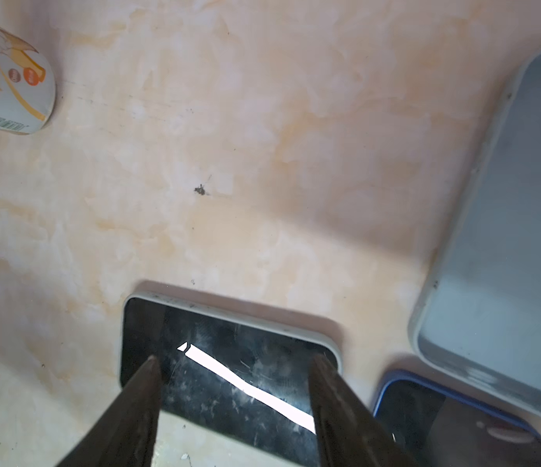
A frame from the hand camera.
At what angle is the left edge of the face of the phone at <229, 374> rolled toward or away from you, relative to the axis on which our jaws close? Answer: Away by 18 degrees
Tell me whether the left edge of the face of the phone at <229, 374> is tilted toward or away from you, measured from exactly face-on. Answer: Away
